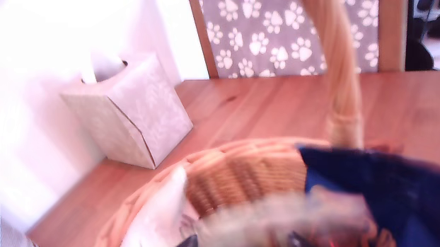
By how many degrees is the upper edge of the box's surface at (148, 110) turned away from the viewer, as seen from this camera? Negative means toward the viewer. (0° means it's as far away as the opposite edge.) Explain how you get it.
Normal (right, down, forward): [0.76, 0.06, -0.64]
Result: -2
